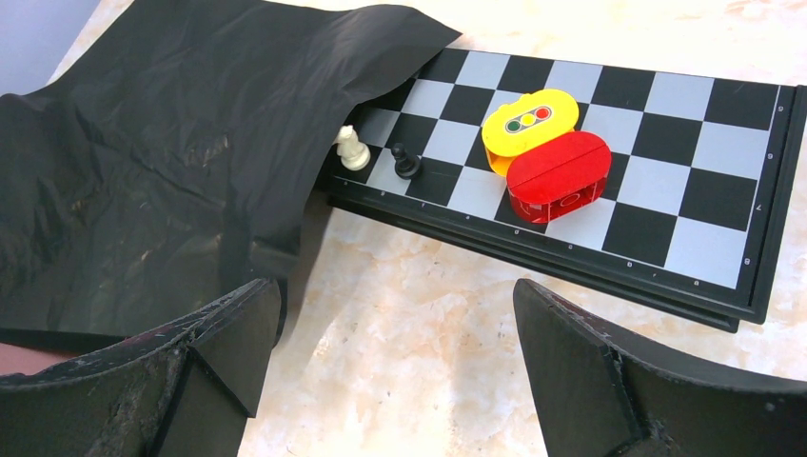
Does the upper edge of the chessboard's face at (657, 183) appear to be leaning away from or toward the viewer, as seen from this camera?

Away.

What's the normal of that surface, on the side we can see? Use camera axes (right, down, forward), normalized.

(-0.30, -0.35, -0.89)

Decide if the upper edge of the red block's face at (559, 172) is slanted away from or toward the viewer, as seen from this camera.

Away.

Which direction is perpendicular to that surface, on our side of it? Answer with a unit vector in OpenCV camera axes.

(-0.28, -0.29, -0.92)

